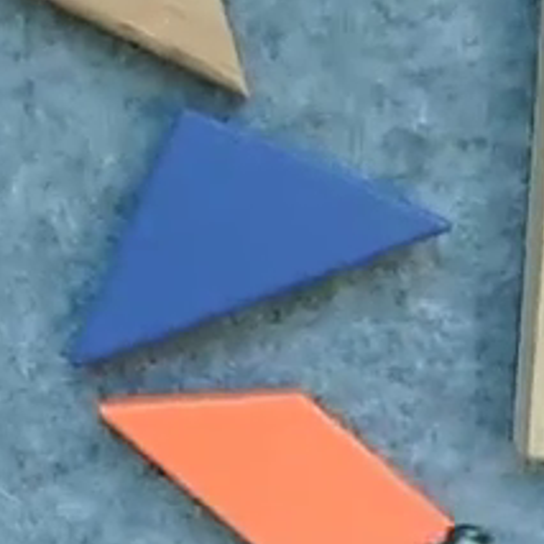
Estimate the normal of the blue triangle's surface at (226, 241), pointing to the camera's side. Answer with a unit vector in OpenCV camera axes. x=0.07, y=0.05, z=-1.00
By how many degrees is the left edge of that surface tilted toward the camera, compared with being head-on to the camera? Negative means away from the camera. 2
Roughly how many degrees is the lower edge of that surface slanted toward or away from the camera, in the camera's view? 2 degrees away from the camera
